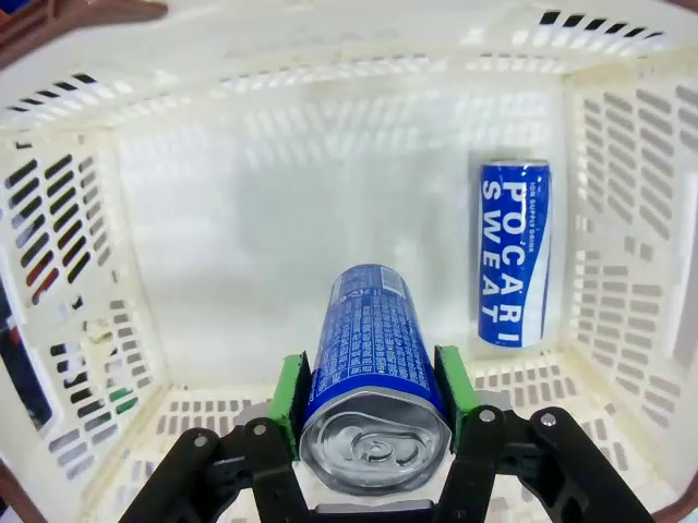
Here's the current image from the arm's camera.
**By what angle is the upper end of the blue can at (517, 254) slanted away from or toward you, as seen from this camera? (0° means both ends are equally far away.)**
14 deg toward

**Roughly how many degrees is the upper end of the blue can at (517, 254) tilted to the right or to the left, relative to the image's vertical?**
3 deg right

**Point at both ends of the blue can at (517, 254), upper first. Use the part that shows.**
(518, 161) and (510, 347)

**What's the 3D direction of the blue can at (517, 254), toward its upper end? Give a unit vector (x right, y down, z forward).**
(-0.06, -0.97, -0.25)

